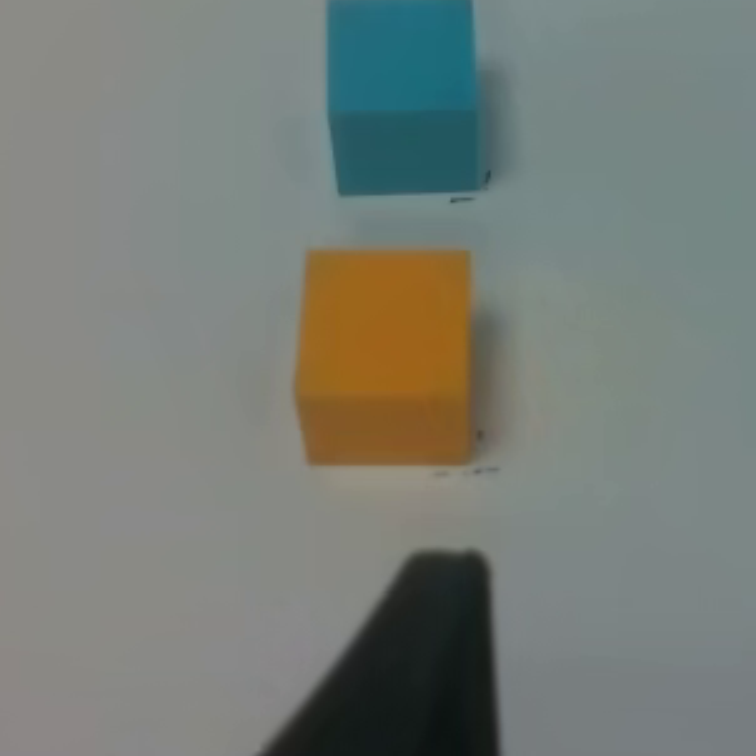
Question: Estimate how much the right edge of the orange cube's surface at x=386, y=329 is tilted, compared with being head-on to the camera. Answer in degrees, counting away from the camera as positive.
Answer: -4

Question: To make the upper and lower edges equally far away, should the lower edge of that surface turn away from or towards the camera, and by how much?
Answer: Turn it away from the camera by 29°.

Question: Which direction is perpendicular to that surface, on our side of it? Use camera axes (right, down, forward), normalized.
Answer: (-0.06, -0.46, -0.89)

